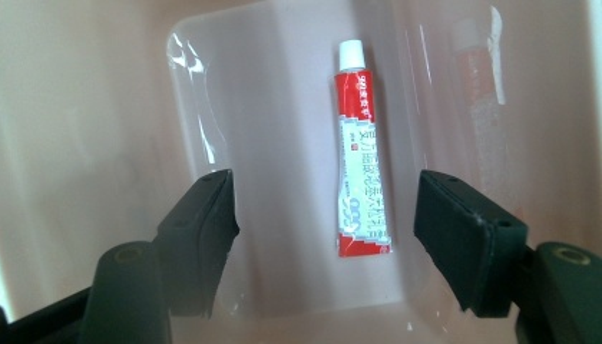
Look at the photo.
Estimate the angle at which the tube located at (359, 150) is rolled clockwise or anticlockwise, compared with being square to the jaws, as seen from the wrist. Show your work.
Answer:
Ends: upper (352, 40); lower (365, 256)
Axis, lower to upper (right, down, forward): [-0.08, -0.99, -0.11]
Fingers: [-0.01, -0.31, 0.95]
Result: anticlockwise by 5°
